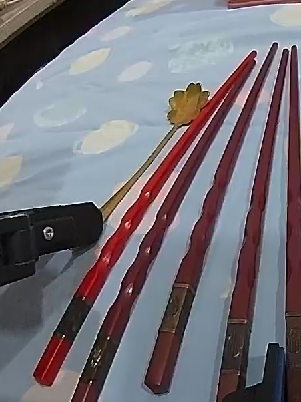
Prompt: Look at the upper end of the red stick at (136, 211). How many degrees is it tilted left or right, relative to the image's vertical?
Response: 33 degrees right

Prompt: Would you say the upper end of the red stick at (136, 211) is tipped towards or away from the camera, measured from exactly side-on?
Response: away from the camera

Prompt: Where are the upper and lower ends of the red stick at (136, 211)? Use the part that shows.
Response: (255, 52) and (39, 383)

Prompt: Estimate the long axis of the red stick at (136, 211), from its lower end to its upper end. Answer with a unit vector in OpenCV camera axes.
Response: (0.48, -0.73, 0.49)

